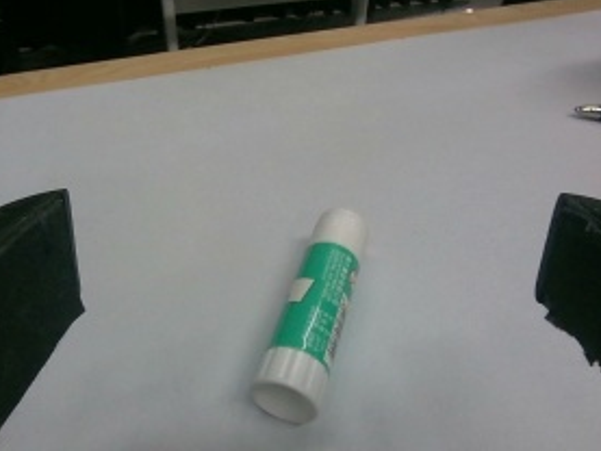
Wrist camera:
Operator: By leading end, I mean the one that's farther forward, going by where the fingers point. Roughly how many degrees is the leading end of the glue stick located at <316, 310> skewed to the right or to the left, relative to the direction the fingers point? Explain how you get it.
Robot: Ends: upper <345, 209>; lower <283, 419>
Axis, lower to upper (right, down, forward): (0.25, -0.65, 0.71)
Fingers: (-0.07, -0.37, 0.93)
Result: Right by 20°
